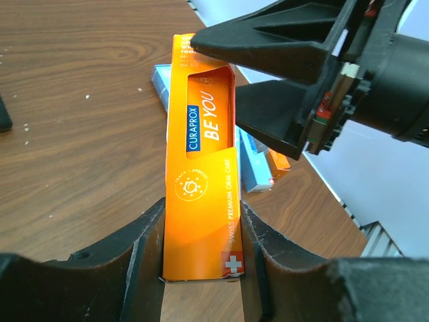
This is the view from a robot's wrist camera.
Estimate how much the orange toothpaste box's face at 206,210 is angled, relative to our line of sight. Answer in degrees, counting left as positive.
7
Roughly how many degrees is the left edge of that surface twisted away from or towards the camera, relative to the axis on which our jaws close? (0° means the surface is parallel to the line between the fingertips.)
5 degrees away from the camera.
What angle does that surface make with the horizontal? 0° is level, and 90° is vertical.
32 degrees.
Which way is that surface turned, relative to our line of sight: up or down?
Up.
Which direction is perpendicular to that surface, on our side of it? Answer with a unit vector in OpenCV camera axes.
[-0.08, -0.44, -0.90]
